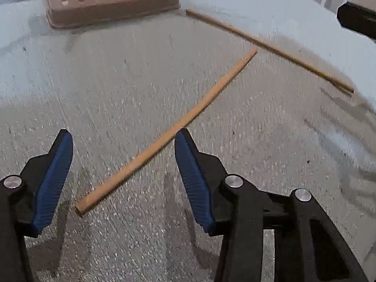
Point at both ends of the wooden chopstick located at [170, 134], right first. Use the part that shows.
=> [255, 48] and [75, 210]
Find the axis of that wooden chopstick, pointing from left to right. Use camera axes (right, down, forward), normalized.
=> [0.58, -0.58, 0.58]
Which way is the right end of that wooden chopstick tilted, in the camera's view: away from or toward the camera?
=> Away from the camera
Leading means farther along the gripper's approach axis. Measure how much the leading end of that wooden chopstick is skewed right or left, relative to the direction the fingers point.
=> Right by 49 degrees
